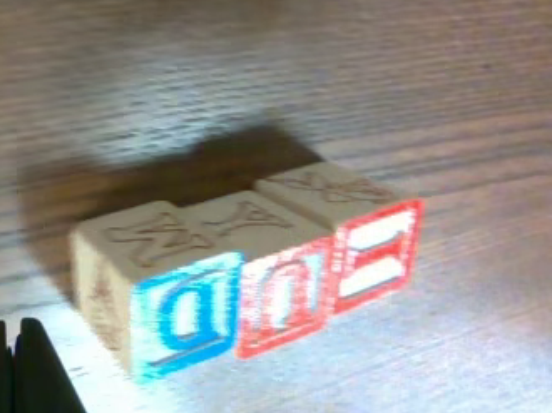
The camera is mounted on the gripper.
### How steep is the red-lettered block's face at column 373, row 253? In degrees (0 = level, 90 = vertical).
2 deg

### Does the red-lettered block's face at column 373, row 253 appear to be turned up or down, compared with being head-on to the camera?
down

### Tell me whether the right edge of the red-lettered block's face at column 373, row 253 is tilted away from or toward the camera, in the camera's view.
away

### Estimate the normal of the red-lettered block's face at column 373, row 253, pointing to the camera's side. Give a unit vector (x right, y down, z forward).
x=0.72, y=0.36, z=-0.60

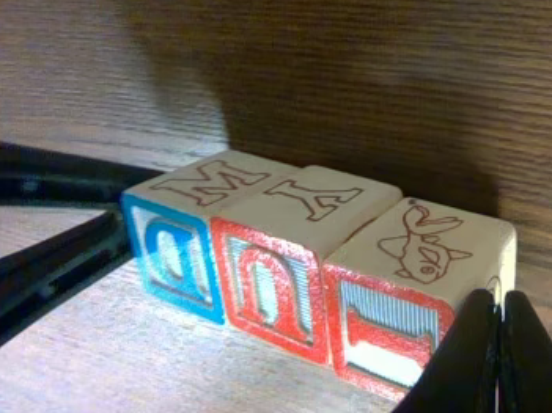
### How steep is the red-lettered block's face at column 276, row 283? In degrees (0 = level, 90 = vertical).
6 deg

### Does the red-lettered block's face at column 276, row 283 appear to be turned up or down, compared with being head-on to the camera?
down

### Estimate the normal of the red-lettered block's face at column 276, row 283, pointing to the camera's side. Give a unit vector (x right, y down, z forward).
x=-0.69, y=0.37, z=-0.62

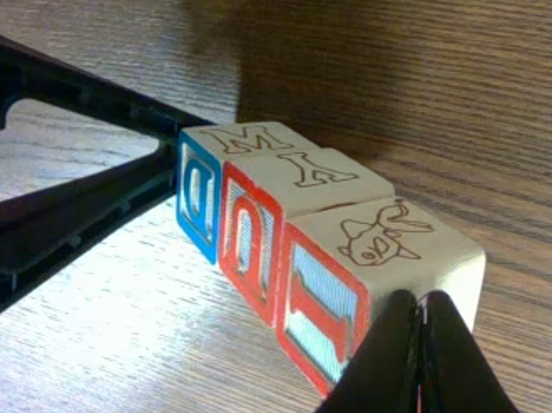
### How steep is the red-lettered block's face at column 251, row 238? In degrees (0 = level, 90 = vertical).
32 deg

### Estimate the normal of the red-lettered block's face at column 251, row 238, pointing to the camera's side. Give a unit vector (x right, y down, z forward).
x=-0.87, y=0.08, z=-0.49

